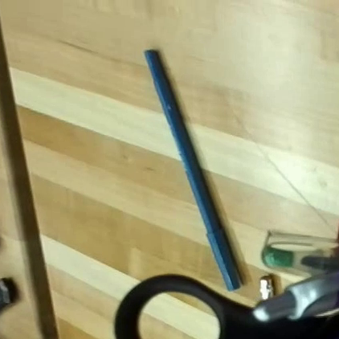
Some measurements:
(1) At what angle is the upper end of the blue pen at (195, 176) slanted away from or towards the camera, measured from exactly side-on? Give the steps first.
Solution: Ends: upper (149, 49); lower (236, 289)
Axis, lower to upper (right, down, forward): x=-0.29, y=-0.95, z=0.09
Result: away by 4 deg
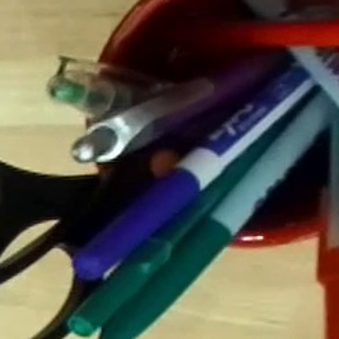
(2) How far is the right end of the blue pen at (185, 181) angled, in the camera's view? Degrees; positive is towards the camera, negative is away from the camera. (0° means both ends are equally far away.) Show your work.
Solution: Ends: right (306, 71); left (78, 277)
Axis, left to right (right, down, forward): x=0.53, y=-0.53, z=0.66
Result: -42
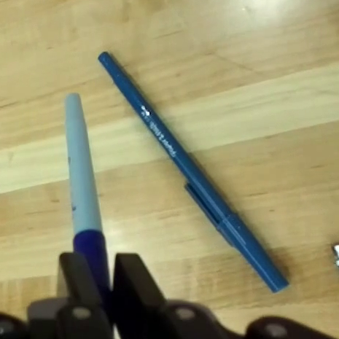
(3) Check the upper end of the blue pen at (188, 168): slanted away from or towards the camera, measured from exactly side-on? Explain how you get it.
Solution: Ends: upper (101, 53); lower (279, 290)
Axis, lower to upper (right, down, forward): x=-0.55, y=-0.78, z=0.30
Result: away
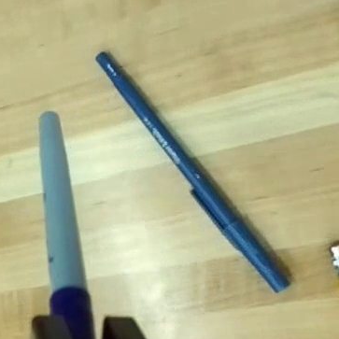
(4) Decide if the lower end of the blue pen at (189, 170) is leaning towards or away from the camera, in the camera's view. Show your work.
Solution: Ends: lower (282, 290); upper (99, 53)
Axis, upper to lower (right, down, forward): x=0.59, y=0.78, z=-0.21
Result: towards
